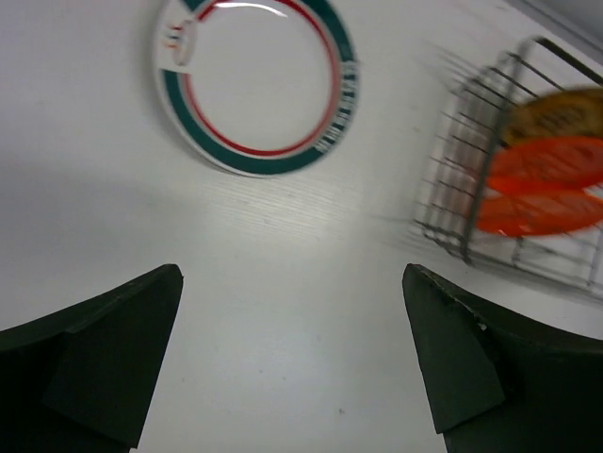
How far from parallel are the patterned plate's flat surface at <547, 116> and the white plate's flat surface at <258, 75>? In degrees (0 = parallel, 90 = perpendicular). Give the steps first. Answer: Normal (right, down, forward): x=-0.52, y=0.56, z=-0.65
Other normal: x=0.38, y=0.10, z=-0.92
Result: 63°.
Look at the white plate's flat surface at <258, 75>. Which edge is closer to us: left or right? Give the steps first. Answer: Normal (right, down, forward): x=0.38, y=0.10, z=-0.92
Result: The left edge.
